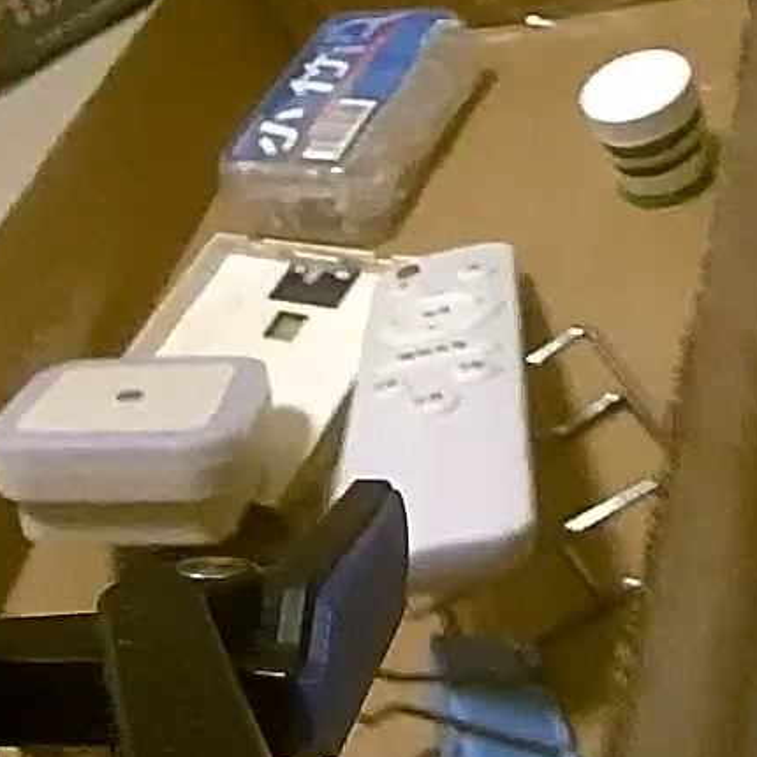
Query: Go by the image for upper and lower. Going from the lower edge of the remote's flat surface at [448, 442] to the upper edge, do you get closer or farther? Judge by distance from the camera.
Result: farther
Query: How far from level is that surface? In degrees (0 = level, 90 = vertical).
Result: 18°
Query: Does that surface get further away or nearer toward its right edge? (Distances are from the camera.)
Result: nearer
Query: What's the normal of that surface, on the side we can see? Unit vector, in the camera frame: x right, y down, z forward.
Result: (-0.31, -0.84, -0.45)
